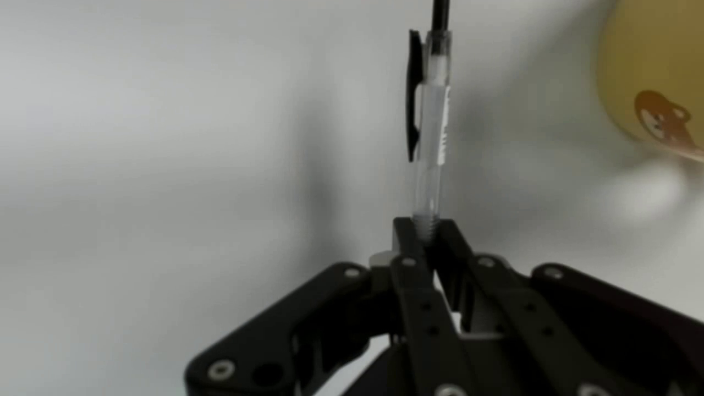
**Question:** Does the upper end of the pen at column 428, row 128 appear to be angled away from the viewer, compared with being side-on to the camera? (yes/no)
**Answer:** no

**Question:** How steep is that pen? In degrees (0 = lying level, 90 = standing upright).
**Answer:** 0 deg

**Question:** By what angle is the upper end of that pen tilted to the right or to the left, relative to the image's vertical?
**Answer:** 2 deg to the right

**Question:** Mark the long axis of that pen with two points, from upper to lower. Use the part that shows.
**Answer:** column 432, row 0 and column 425, row 243

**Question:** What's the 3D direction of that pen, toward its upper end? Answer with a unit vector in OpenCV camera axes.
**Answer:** x=-0.04, y=-0.94, z=-0.35

